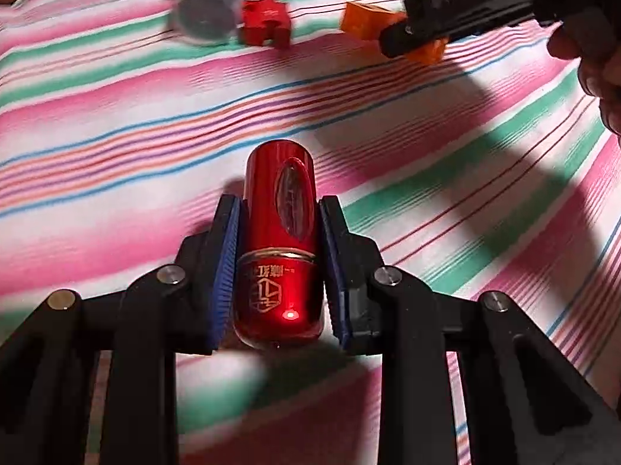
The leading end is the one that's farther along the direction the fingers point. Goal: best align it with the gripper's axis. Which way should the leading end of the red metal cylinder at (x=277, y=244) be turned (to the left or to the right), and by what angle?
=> turn it 4° to the left
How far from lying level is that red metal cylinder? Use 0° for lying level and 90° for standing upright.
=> 3°
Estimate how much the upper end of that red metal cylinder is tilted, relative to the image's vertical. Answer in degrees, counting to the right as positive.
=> 3
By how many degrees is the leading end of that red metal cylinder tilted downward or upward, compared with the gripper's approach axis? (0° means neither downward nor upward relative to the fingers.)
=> 25° upward
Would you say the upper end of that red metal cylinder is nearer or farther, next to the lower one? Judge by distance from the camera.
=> farther
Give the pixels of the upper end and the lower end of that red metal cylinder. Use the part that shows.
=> (x=283, y=140) and (x=271, y=348)
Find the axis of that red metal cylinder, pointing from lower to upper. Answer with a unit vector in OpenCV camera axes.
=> (-0.01, -0.87, 0.50)
